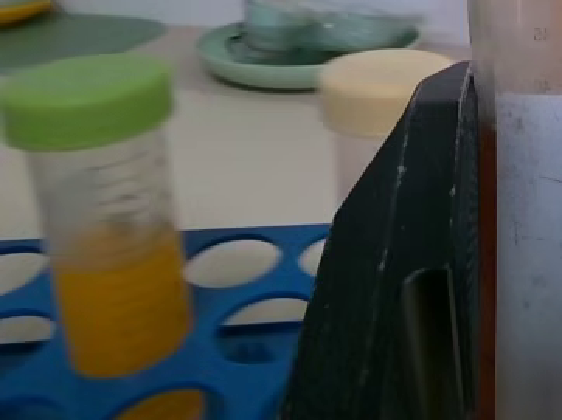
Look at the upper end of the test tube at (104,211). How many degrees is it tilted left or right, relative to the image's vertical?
Left by 8°
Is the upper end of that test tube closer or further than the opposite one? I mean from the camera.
Closer
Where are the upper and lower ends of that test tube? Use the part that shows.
(84,57) and (126,375)
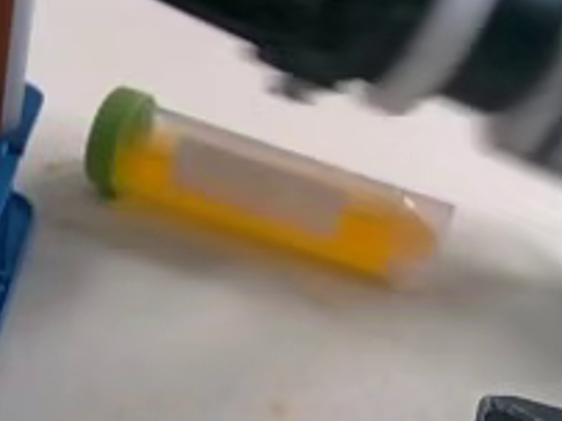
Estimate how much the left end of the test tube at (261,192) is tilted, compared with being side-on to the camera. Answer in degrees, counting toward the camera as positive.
-7
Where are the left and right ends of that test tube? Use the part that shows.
(90,135) and (437,251)
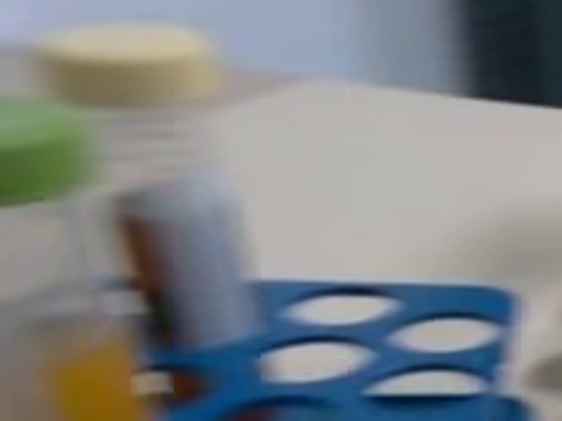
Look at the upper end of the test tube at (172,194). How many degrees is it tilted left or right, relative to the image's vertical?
Left by 16°
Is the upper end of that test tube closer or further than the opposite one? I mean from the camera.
Closer
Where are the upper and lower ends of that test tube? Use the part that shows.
(124,26) and (215,346)
